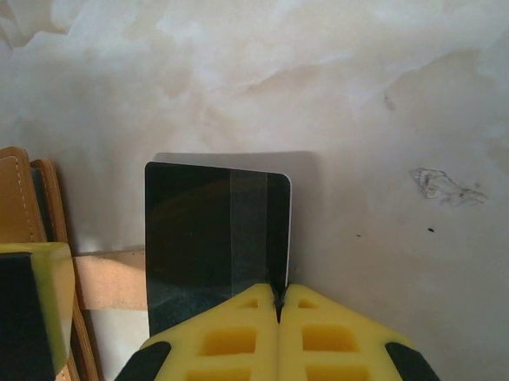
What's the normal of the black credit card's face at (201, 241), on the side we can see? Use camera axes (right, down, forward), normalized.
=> [-0.46, 0.14, -0.88]
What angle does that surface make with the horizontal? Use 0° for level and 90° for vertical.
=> 1°
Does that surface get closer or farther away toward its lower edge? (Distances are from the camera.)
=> Farther away
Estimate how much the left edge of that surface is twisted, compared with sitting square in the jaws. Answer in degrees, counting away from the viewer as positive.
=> 24
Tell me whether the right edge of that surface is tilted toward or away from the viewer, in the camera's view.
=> Toward
